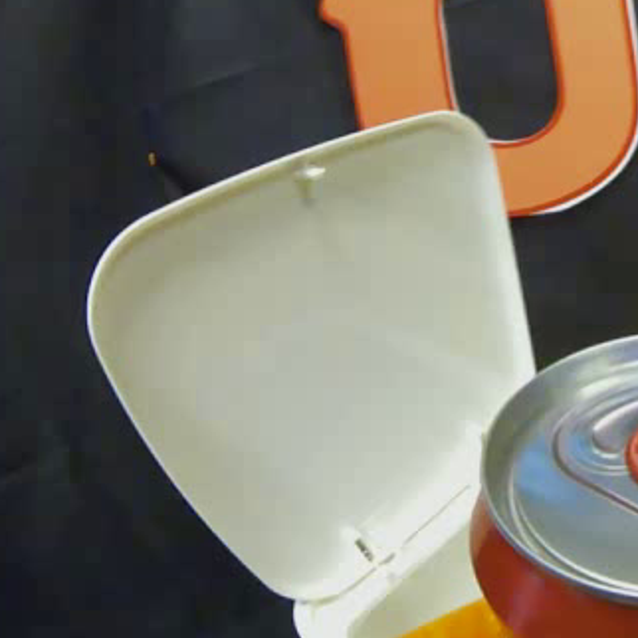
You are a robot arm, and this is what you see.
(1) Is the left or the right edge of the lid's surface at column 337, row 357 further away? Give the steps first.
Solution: Normal (right, down, forward): (0.55, 0.16, -0.82)
Result: The right edge.
